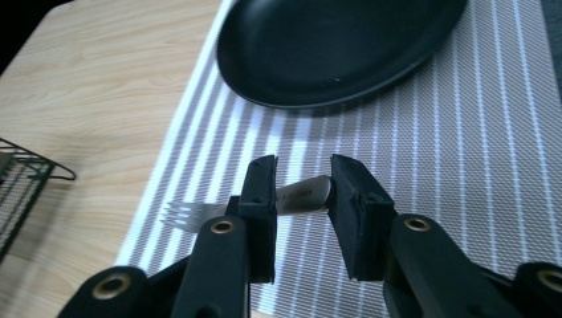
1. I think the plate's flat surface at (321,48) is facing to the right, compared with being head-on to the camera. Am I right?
no
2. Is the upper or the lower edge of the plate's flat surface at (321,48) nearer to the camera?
lower
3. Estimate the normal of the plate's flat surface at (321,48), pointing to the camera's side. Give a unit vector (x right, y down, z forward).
[-0.35, -0.43, -0.83]
